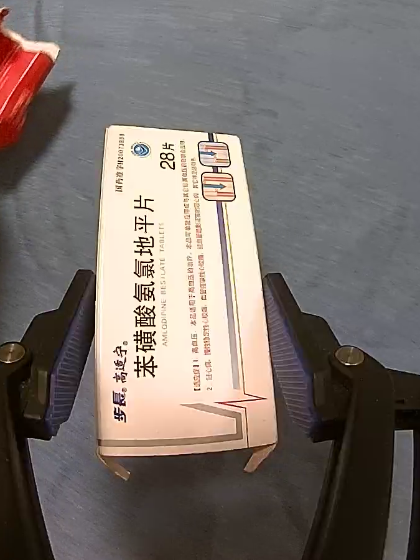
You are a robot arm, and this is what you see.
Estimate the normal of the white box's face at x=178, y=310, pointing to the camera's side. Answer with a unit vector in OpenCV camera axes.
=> (0.19, -0.36, -0.91)
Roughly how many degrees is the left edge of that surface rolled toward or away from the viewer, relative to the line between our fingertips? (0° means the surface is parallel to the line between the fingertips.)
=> 6 degrees toward
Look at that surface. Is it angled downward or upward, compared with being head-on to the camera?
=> up
